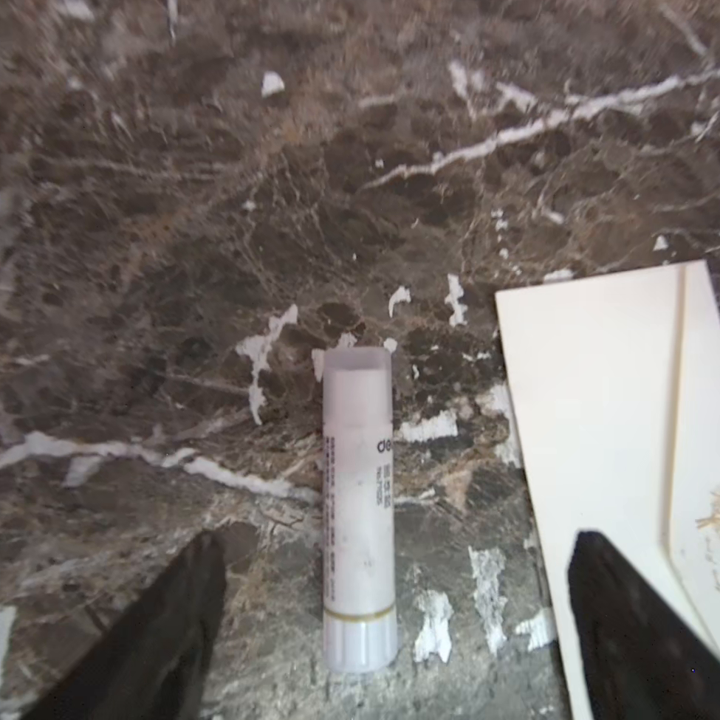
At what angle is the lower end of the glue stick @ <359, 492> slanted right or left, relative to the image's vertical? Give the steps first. Ends: lower <358, 674>; upper <359, 345>
Result: 0°
